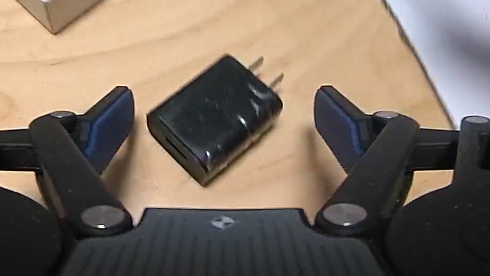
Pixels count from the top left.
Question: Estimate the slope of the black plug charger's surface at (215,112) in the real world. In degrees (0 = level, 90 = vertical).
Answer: 7°

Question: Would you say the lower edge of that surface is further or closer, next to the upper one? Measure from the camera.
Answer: Closer

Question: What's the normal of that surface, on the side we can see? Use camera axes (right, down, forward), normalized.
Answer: [0.16, -0.32, -0.94]

